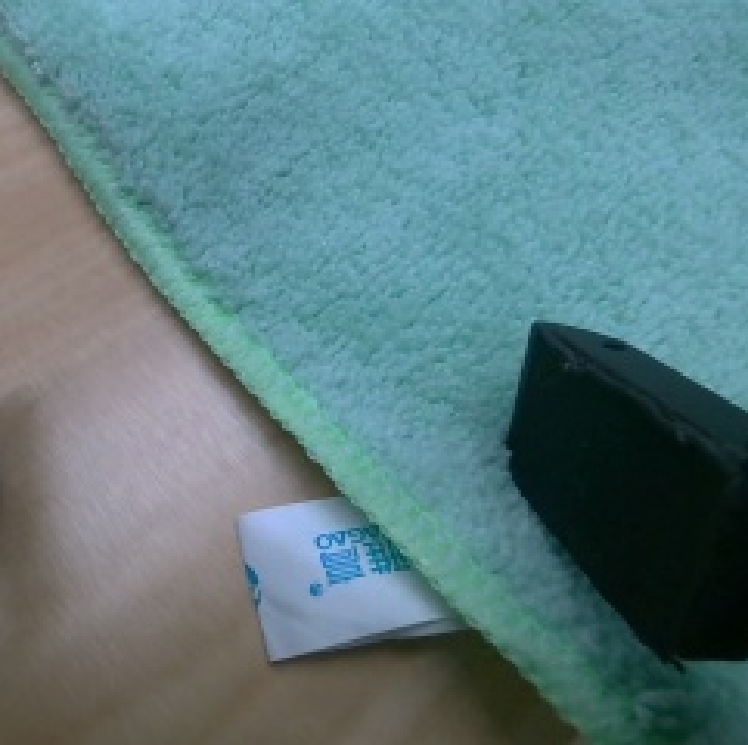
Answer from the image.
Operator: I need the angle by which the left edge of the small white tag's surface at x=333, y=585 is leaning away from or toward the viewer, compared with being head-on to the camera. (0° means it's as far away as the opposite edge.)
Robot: 8 degrees toward
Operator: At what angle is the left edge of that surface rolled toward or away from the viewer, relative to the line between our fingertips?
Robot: 2 degrees away
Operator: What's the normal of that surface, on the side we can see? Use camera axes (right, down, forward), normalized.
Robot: [0.18, -0.37, -0.91]
